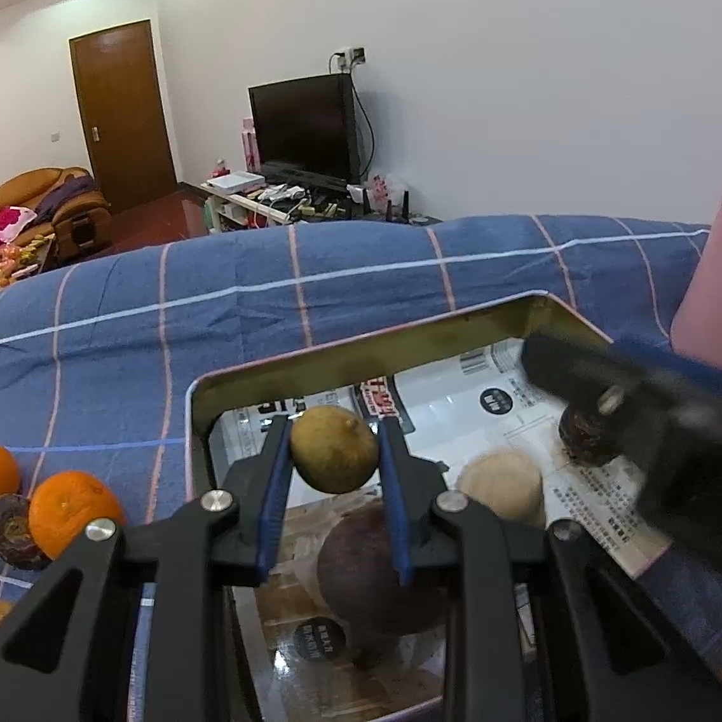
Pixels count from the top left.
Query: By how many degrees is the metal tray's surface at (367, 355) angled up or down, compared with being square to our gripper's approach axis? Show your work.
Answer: Normal (right, down, forward): (0.34, 0.67, -0.66)
Fingers: (-0.08, -0.34, 0.94)
Result: 25 deg down
